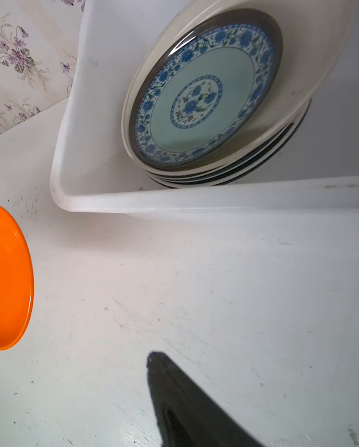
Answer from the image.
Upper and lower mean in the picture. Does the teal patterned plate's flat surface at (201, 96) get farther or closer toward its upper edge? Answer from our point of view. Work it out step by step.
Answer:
Normal (right, down, forward): (-0.49, -0.23, -0.84)
Result: Farther
